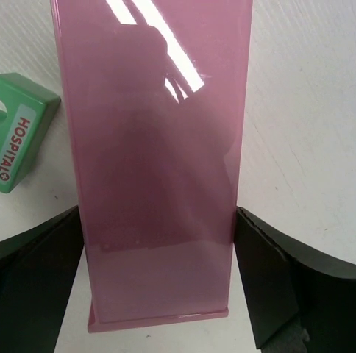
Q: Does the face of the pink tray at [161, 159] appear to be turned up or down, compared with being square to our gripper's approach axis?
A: Up.
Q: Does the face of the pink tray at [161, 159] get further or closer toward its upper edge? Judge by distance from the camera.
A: Closer.
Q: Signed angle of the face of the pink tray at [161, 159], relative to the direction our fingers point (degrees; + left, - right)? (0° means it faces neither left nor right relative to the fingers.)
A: -10
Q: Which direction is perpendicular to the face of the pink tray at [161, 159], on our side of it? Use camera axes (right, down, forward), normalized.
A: (0.16, 0.35, -0.92)
